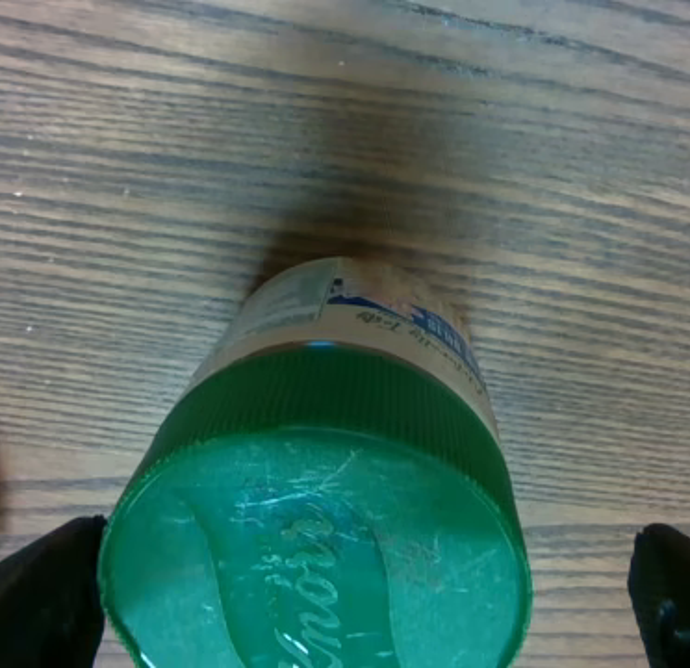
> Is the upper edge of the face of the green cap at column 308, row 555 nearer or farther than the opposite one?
Nearer.
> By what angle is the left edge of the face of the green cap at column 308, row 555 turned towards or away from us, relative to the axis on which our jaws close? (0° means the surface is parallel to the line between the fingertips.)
0°.
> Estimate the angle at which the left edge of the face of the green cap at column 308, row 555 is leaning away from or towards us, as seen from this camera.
Away by 7°.
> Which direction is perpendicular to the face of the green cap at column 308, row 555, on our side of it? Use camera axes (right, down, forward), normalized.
x=-0.05, y=0.29, z=-0.96
